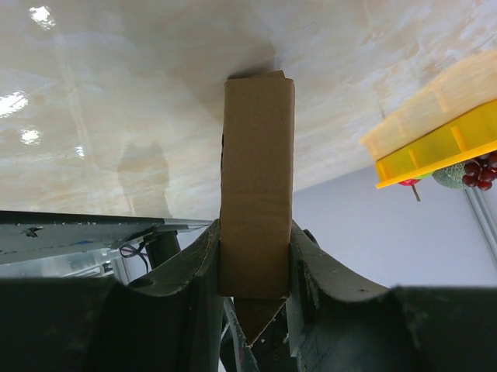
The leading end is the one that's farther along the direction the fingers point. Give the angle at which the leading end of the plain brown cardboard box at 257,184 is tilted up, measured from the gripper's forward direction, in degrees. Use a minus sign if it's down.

44

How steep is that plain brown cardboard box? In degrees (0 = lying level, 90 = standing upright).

67 degrees

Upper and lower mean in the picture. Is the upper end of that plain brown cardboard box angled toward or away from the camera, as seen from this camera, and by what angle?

4 degrees toward the camera

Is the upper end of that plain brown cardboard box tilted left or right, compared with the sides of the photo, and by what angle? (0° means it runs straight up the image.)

2 degrees right

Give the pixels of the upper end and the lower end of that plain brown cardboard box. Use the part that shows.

260,71 and 254,298

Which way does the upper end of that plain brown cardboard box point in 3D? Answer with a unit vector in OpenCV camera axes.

[0.03, -1.00, -0.06]

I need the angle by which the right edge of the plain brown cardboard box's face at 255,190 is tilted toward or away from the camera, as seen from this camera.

2 degrees toward the camera

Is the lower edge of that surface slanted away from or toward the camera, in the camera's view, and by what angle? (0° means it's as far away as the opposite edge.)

4 degrees away from the camera

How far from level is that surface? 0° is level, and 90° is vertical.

80 degrees

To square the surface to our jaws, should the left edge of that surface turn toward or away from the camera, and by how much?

Turn it 1 degree toward the camera

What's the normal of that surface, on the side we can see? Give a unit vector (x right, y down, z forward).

[-0.05, 0.06, -1.00]

